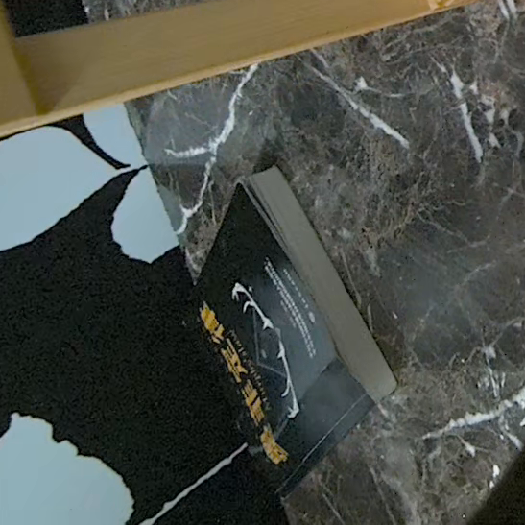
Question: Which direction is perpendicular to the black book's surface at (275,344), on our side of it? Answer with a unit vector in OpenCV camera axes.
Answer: [-0.87, 0.41, -0.29]

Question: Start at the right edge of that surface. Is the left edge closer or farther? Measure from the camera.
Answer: Farther

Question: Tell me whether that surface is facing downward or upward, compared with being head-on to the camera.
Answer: Down

